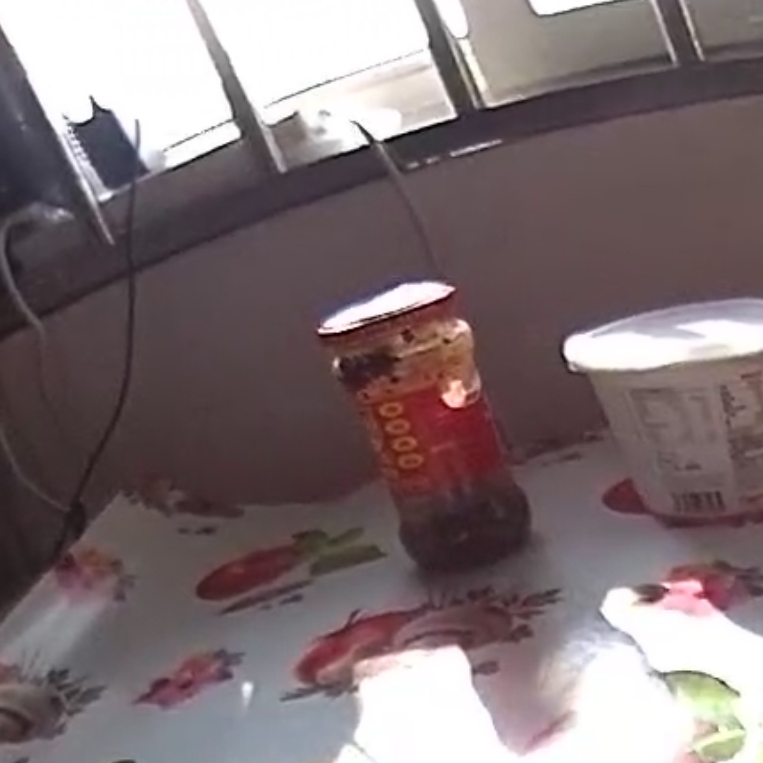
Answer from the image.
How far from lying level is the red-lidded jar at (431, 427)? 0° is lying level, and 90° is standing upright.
89 degrees
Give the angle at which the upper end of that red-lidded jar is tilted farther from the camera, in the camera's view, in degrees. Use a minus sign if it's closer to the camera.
-14
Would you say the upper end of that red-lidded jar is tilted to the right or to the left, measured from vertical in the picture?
left
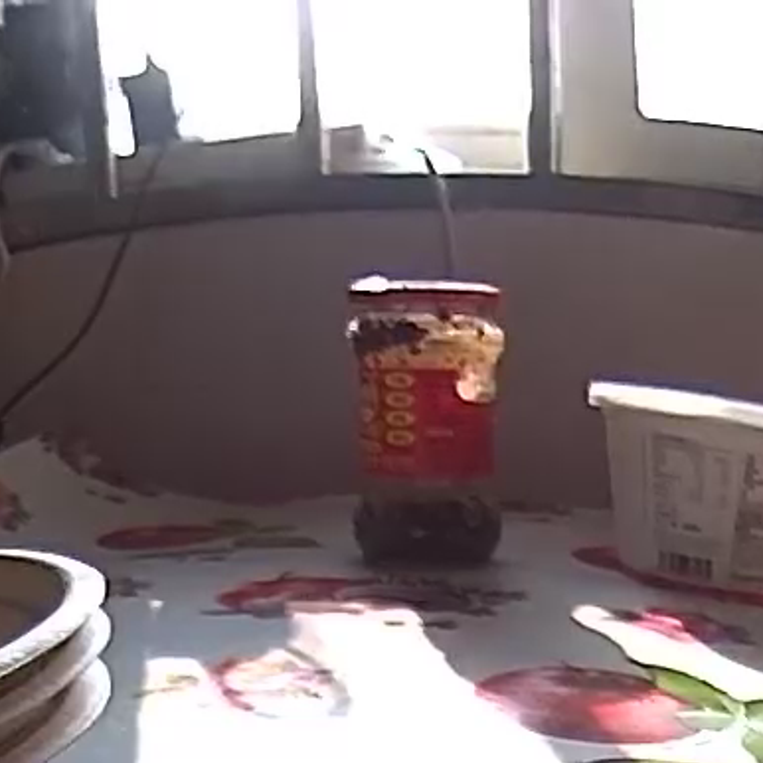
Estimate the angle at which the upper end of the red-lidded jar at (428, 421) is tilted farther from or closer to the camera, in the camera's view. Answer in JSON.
{"direction": "closer", "degrees": 6}
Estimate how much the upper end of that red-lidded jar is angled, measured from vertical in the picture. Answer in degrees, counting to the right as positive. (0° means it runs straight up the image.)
1
